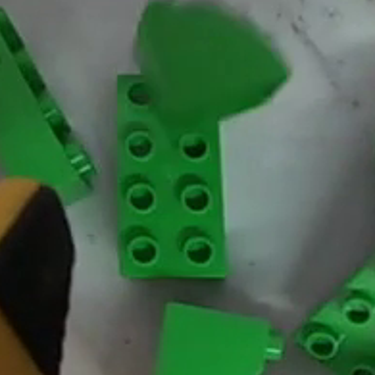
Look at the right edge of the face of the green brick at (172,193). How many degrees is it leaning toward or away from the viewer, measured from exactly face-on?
4 degrees toward the viewer
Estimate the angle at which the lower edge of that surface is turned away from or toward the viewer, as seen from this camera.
8 degrees toward the viewer
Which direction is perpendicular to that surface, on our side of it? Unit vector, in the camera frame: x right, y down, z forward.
[-0.05, -0.14, -0.99]
